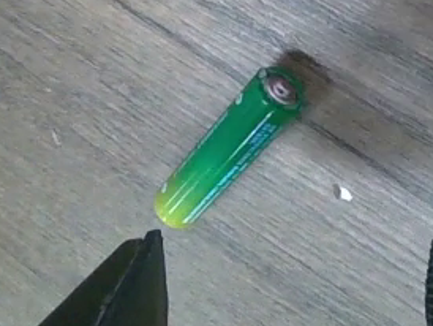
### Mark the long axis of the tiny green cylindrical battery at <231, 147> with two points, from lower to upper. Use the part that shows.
<162, 221> and <295, 77>

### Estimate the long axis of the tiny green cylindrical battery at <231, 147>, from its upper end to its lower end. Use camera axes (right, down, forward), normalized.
x=-0.49, y=0.53, z=0.70

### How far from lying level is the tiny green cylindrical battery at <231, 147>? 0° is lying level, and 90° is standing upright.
2°.

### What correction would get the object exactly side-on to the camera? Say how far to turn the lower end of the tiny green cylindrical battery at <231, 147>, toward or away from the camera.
Turn it toward the camera by 43°.

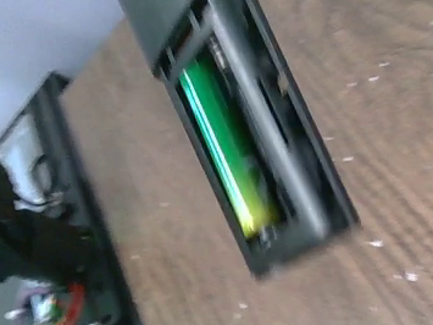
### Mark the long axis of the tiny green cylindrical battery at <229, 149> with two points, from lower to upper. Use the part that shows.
<264, 231> and <190, 59>

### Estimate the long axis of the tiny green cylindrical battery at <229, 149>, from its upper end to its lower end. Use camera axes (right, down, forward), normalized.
x=0.37, y=0.87, z=-0.33

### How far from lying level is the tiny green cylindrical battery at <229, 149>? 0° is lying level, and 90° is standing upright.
23°.

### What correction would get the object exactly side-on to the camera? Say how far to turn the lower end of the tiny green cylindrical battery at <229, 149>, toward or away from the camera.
Turn it away from the camera by 21°.

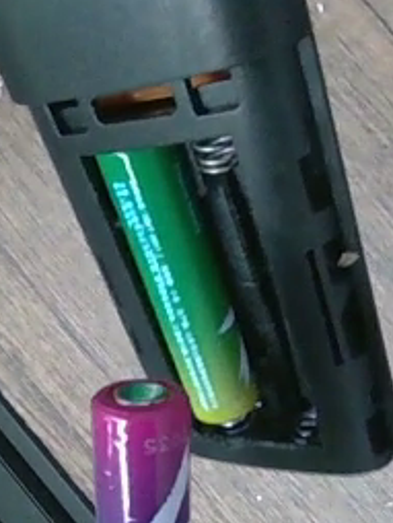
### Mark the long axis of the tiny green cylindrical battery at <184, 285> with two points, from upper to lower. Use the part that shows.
<135, 142> and <232, 423>

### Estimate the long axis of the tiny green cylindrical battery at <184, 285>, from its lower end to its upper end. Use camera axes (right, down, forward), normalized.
x=-0.30, y=-0.88, z=-0.38

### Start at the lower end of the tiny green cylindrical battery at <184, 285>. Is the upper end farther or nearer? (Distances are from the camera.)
Nearer.

